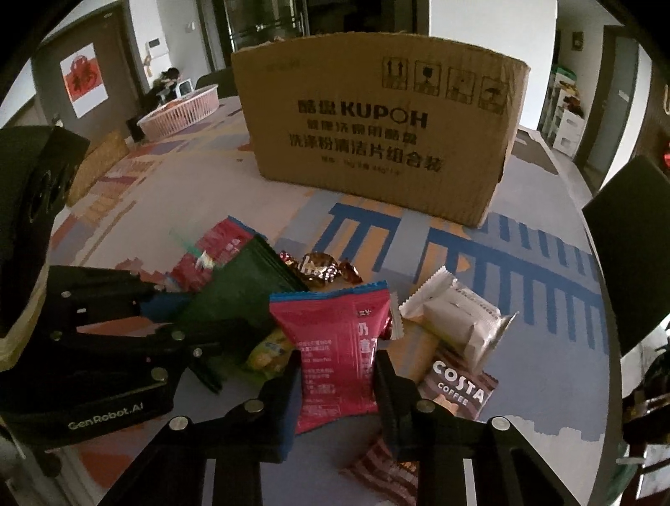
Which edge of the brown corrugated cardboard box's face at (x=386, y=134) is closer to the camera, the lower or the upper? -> Upper.
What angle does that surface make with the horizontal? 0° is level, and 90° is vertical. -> 88°.
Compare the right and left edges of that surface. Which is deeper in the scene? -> Left.
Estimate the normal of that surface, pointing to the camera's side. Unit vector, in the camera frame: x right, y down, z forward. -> [-0.43, 0.72, -0.54]
